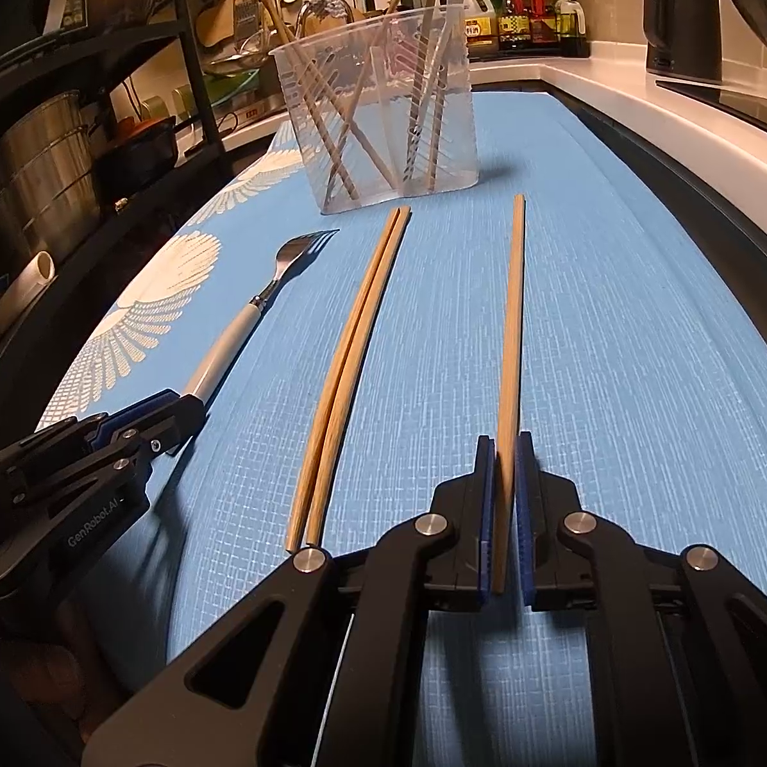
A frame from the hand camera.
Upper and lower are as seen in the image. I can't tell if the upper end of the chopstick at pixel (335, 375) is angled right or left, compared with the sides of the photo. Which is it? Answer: right
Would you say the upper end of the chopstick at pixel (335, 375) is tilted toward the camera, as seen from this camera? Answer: nope
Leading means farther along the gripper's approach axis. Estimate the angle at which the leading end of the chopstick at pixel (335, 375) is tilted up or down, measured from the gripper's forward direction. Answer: 31 degrees up
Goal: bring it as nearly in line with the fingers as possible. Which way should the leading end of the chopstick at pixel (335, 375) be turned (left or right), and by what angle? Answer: turn it 2 degrees right
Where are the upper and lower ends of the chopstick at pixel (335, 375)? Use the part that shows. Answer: (400, 204) and (292, 553)
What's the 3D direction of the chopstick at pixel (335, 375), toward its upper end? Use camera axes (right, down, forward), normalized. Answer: x=0.17, y=-0.77, z=0.62
